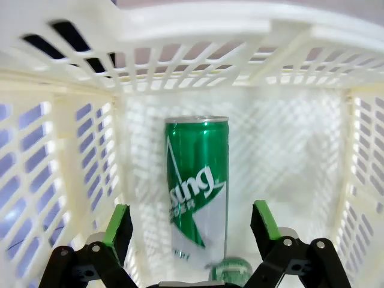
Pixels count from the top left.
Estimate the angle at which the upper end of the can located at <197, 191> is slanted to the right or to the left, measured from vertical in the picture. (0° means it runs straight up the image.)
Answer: to the left by 2 degrees
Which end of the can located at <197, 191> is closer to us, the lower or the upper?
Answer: the upper end
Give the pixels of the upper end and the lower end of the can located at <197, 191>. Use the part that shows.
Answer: <194, 116> and <200, 267>
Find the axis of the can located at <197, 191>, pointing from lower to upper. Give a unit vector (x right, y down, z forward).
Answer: x=-0.05, y=-0.98, z=-0.18
